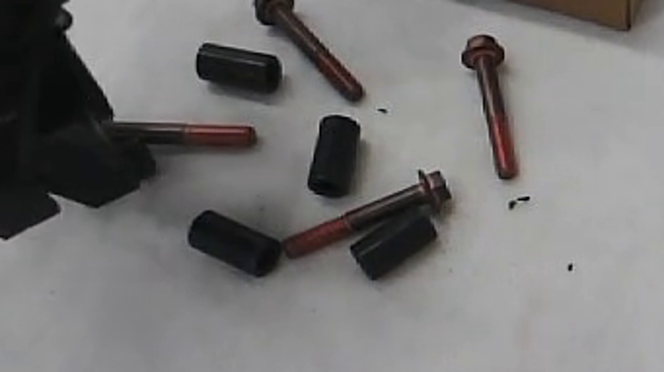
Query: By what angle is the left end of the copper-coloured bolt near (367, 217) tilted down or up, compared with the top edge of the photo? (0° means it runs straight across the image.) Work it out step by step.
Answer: Ends: left (284, 252); right (446, 183)
Result: 23° down
